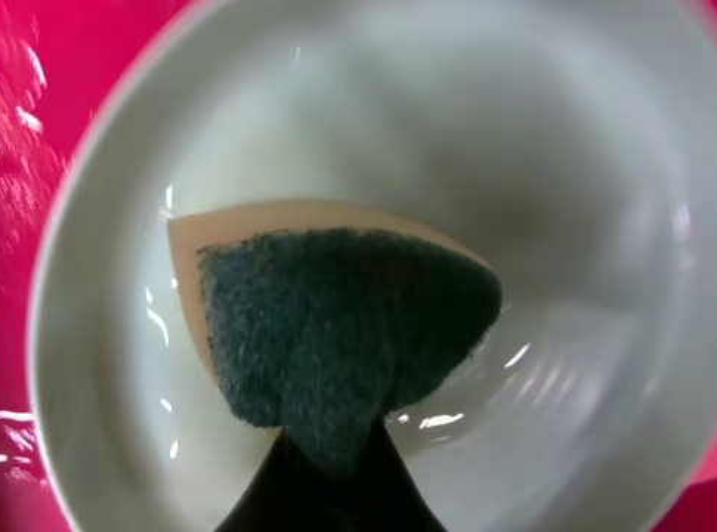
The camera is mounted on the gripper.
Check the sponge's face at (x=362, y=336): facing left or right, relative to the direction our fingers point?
right
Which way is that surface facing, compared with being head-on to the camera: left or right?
right
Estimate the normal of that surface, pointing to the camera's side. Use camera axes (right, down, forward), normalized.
x=0.34, y=-0.09, z=-0.94
